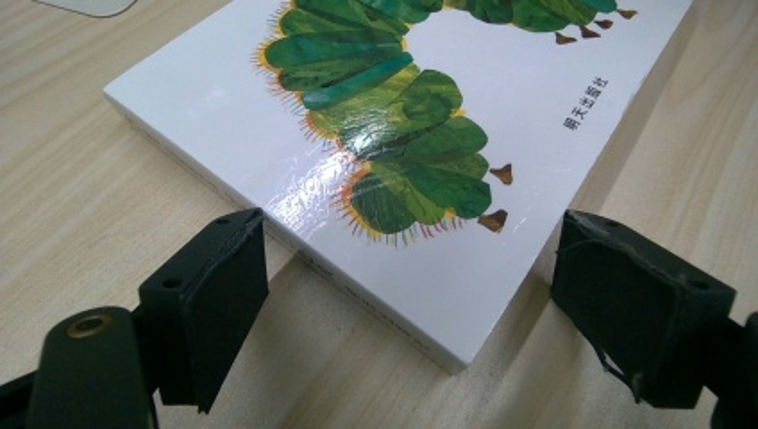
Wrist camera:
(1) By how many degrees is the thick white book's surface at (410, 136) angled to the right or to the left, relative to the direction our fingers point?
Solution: To the right by 1°.
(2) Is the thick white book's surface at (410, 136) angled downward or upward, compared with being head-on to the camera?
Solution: Upward.
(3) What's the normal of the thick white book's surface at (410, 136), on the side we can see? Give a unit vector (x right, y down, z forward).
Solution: [0.02, -0.46, -0.89]
